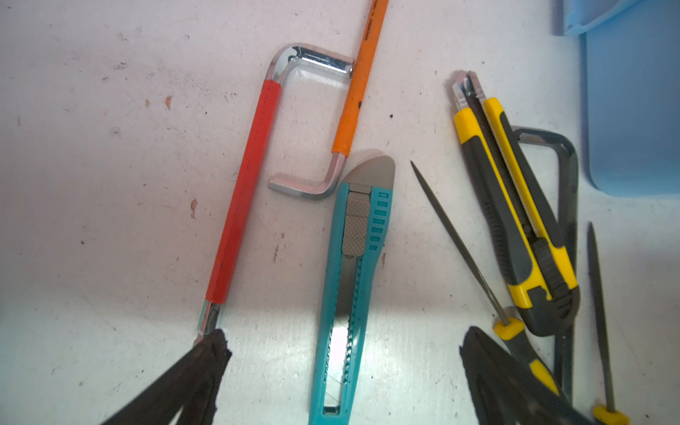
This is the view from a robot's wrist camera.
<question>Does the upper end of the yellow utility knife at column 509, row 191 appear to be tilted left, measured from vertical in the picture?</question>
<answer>Yep.</answer>
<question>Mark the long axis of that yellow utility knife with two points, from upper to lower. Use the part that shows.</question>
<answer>column 461, row 69 and column 566, row 335</answer>
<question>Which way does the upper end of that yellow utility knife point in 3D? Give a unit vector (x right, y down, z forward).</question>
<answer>x=-0.32, y=-0.94, z=0.09</answer>
